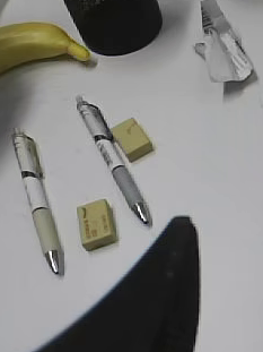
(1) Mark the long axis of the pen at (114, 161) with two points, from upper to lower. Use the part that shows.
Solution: (81, 95) and (147, 226)
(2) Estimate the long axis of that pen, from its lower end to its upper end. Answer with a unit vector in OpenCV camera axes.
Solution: x=-0.34, y=-0.68, z=0.65
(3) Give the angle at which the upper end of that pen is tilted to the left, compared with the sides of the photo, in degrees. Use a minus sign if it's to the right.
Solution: 27
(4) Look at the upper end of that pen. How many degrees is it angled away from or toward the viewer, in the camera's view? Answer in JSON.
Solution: {"direction": "away", "degrees": 43}
